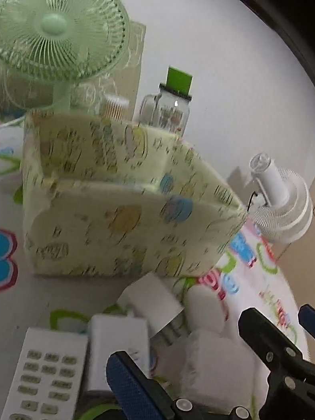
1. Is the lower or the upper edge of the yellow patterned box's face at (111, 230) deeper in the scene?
lower
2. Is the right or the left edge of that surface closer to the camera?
left
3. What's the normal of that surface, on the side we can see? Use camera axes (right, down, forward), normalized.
x=0.34, y=0.69, z=-0.64
